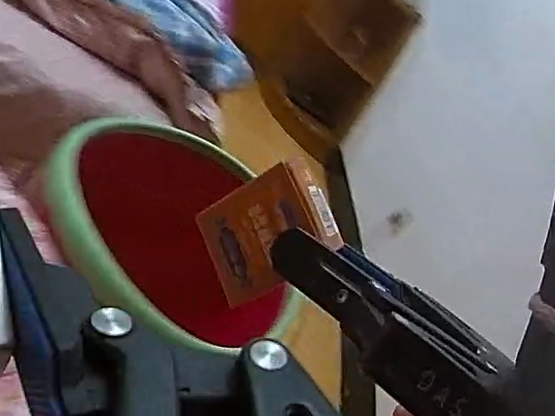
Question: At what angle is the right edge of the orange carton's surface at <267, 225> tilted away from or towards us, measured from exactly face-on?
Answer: 23 deg towards

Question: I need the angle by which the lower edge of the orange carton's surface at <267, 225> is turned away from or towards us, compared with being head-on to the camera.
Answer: 12 deg away

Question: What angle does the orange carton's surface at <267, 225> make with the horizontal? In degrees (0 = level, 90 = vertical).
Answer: 88 deg

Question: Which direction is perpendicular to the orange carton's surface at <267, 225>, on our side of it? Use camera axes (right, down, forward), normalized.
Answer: x=-0.37, y=0.17, z=-0.91

